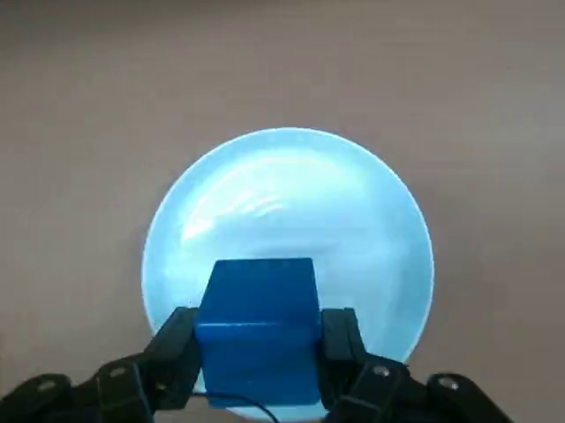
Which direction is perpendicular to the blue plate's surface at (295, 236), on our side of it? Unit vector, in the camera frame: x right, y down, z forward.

(0.09, -0.04, -0.99)

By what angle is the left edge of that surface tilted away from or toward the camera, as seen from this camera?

7 degrees toward

